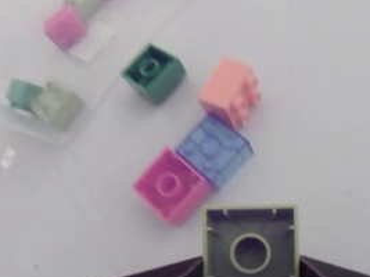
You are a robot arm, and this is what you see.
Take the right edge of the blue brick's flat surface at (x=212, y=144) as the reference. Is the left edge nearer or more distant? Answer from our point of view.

more distant

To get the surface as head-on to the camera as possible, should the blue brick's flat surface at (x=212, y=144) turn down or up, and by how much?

turn it 24 degrees down

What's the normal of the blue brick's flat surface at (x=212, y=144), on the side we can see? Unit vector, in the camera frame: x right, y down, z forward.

(-0.32, -0.41, -0.85)

